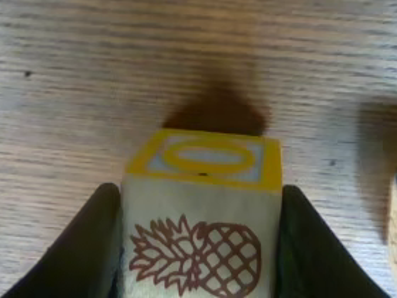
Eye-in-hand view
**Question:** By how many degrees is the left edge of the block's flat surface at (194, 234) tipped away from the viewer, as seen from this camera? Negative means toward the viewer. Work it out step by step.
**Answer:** Normal (right, down, forward): (-0.12, 0.14, -0.98)
Result: 8

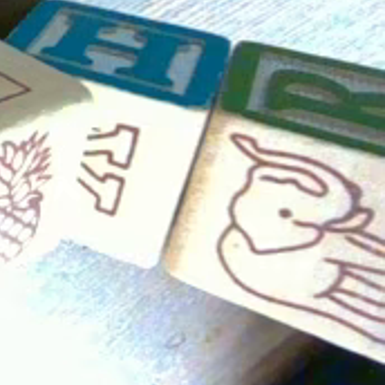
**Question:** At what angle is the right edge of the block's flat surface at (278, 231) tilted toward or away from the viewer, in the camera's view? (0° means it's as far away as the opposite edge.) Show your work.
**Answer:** Normal (right, down, forward): (-0.12, 0.43, -0.90)
Result: Toward by 4 degrees.

